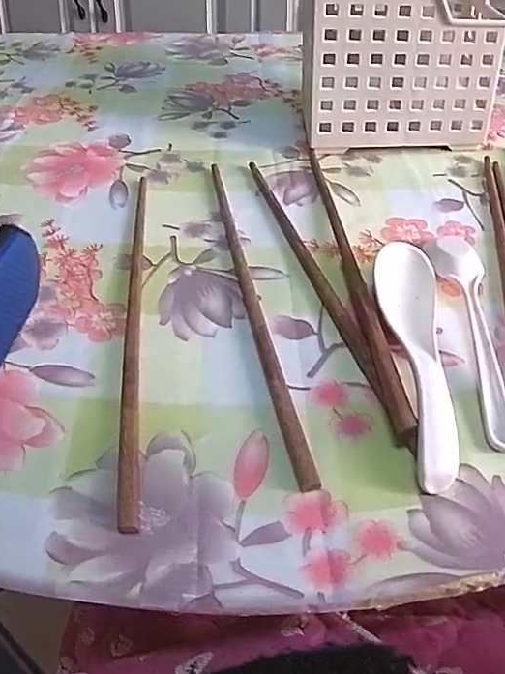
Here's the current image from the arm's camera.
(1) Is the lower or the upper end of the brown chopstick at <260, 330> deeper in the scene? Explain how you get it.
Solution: Ends: lower <311, 491>; upper <213, 165>
Axis, upper to lower (right, down, forward): x=0.20, y=0.73, z=-0.65
Result: Upper.
